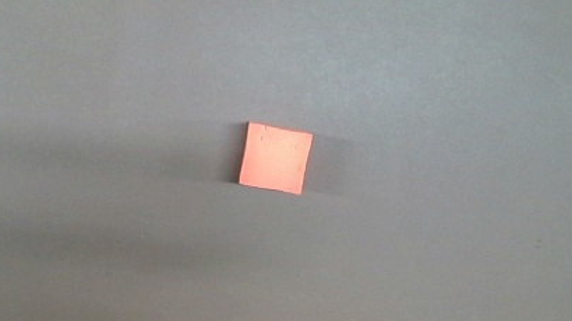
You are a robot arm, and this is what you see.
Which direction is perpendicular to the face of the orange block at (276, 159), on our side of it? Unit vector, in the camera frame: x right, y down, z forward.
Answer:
(0.01, 0.06, -1.00)
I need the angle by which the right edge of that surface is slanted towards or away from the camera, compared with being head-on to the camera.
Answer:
1° towards the camera.
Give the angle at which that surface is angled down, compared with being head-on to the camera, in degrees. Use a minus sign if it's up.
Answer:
4
